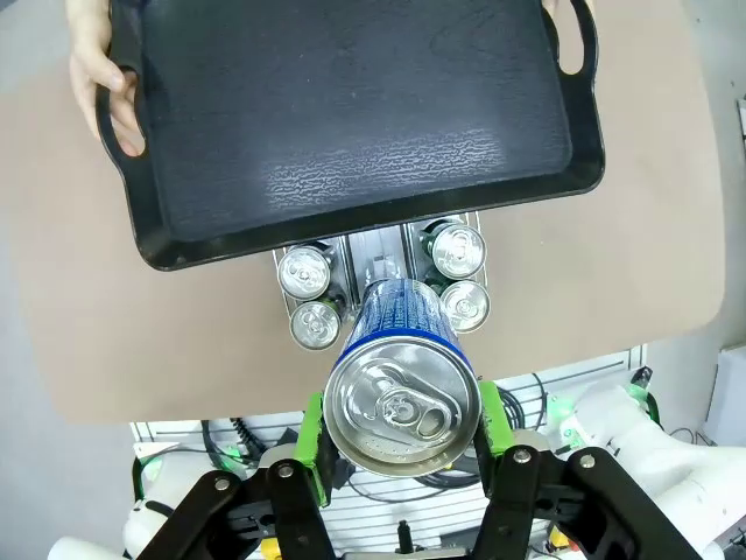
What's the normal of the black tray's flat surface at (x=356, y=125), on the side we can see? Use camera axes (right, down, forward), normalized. [0.00, 0.24, -0.97]
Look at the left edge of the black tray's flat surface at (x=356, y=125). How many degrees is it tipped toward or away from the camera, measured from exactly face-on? 2 degrees away
